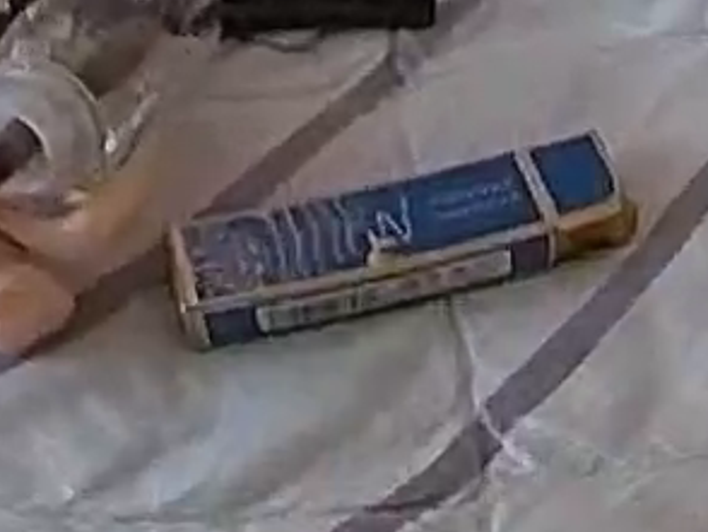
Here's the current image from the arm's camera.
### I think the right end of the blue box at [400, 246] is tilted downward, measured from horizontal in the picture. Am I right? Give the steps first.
Ends: right [624, 182]; left [172, 295]
Result: Nope.

